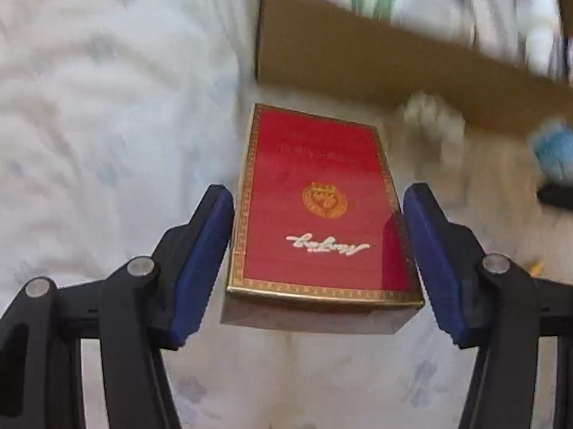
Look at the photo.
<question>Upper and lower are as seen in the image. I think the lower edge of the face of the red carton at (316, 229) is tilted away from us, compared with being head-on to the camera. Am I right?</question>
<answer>no</answer>
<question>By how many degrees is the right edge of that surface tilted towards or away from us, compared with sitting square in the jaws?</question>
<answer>away from us by 12°</answer>
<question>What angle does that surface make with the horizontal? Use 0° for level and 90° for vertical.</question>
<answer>27°</answer>
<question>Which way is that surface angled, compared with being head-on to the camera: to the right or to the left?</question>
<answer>to the right</answer>
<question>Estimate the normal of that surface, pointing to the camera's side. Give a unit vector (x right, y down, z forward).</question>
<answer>[0.16, -0.58, -0.80]</answer>
